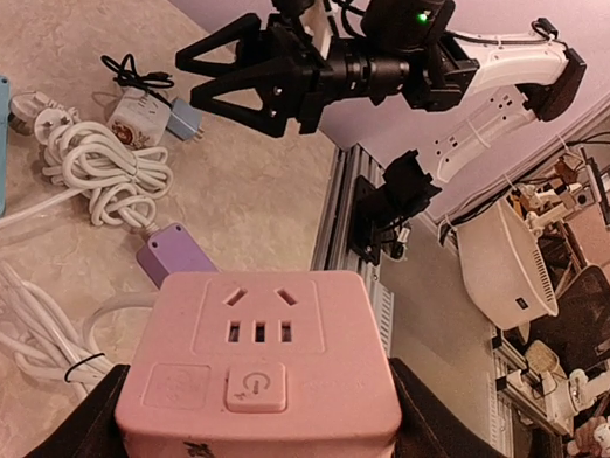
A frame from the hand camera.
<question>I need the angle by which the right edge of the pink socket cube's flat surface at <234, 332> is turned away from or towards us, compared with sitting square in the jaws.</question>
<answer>0°</answer>
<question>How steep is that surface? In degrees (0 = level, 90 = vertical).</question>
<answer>43°</answer>
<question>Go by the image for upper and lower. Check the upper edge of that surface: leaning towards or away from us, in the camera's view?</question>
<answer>away</answer>
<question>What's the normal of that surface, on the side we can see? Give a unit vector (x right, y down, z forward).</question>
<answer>x=0.04, y=-0.86, z=-0.52</answer>
